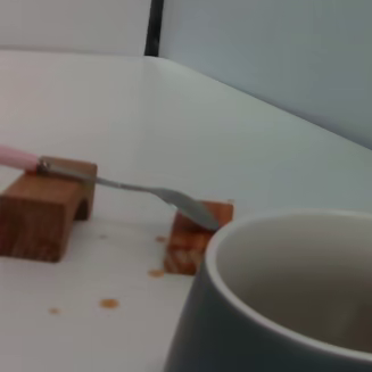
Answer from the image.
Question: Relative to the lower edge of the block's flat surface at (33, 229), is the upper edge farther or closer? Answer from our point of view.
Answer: Closer.

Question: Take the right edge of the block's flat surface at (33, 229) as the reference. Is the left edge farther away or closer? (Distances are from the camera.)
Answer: Farther away.

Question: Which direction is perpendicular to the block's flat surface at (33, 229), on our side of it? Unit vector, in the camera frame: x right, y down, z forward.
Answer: [-0.08, 0.41, -0.91]

